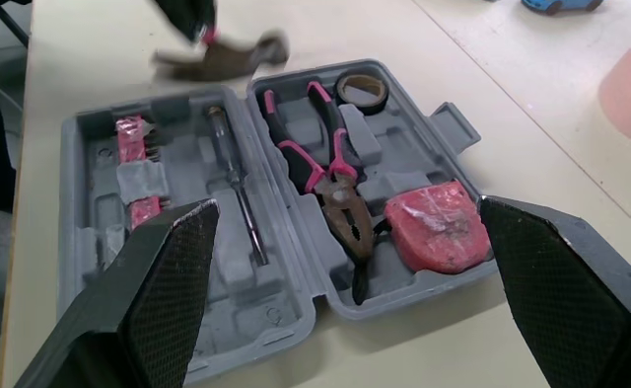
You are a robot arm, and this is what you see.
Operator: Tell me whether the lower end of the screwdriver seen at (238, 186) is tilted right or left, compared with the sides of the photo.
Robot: right
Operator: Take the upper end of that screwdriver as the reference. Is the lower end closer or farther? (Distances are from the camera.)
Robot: closer
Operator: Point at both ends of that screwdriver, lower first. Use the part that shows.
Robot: (264, 265) and (213, 106)
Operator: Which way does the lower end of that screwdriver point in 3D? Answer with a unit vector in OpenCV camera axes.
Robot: (0.35, 0.75, -0.56)
